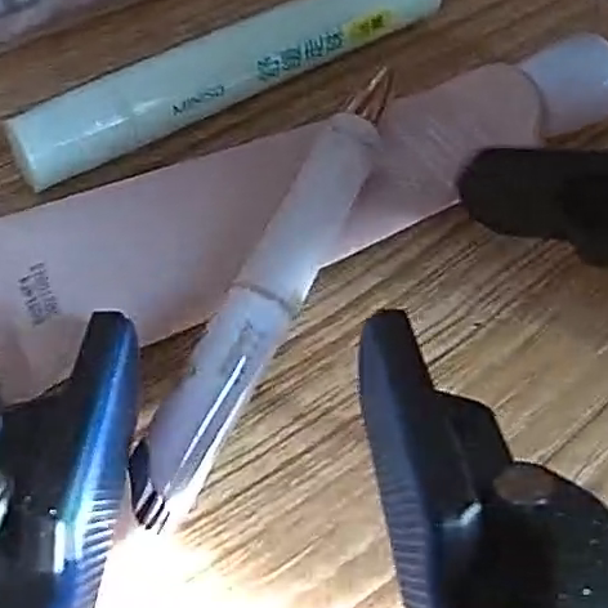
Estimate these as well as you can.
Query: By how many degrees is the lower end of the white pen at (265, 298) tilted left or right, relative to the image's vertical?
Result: Left by 29 deg
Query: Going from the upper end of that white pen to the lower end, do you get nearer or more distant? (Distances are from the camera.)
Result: Nearer
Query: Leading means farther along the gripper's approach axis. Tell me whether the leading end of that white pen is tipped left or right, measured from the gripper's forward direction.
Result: Right
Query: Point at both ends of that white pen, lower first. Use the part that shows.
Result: (139, 523) and (386, 70)
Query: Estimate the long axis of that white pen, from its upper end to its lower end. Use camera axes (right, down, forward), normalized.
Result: x=-0.42, y=0.82, z=-0.39
